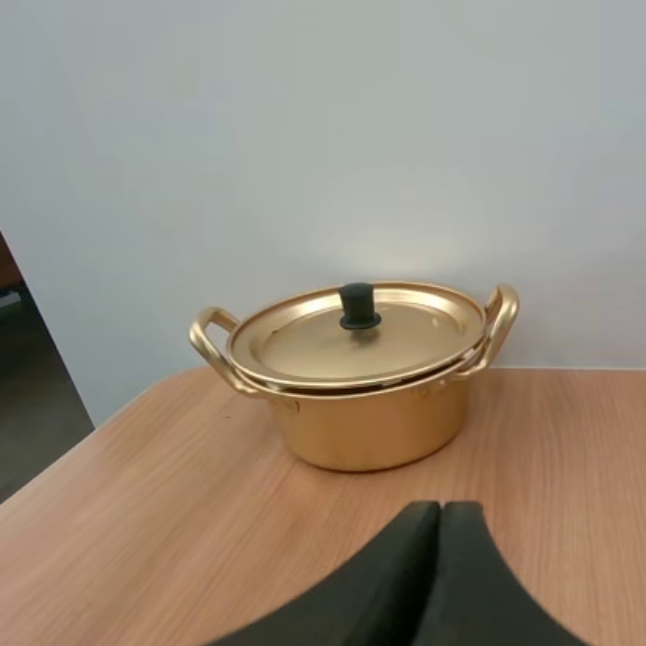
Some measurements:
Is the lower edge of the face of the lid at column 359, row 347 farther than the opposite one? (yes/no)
No

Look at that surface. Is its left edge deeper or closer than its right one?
Deeper

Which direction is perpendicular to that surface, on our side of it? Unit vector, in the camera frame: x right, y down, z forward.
x=-0.16, y=-0.92, z=-0.36

